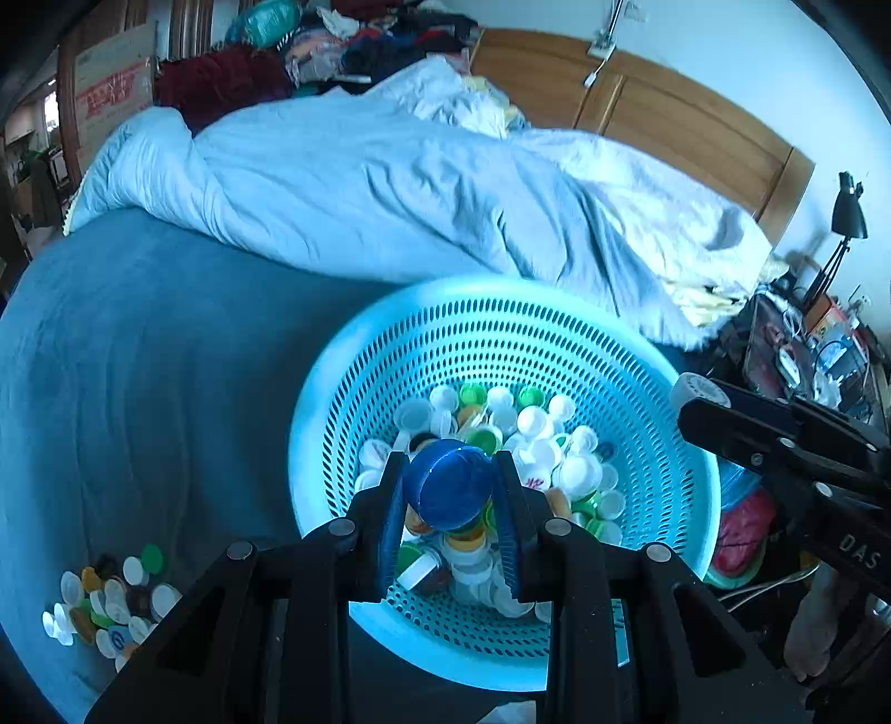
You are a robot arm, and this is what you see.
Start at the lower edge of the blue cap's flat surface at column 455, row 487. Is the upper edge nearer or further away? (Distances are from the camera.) Nearer
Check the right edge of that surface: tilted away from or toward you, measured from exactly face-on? Away from me
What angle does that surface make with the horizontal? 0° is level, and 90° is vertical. 47°
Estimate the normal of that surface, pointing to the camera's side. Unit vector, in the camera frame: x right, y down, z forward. x=0.46, y=0.08, z=-0.88
